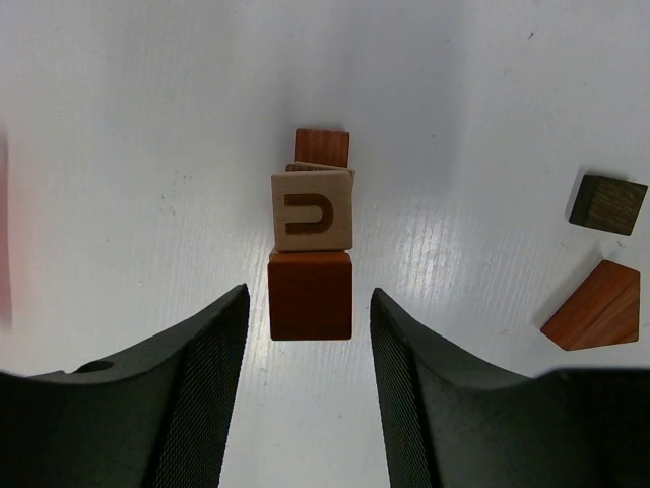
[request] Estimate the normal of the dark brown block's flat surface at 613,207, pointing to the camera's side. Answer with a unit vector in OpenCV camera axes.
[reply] x=-0.01, y=0.19, z=-0.98
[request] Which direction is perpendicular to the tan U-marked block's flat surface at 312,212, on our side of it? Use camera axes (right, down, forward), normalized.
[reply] x=-0.01, y=0.19, z=-0.98
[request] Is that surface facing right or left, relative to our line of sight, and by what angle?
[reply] left by 2°
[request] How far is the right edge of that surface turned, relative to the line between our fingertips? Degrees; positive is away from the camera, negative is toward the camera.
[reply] 0
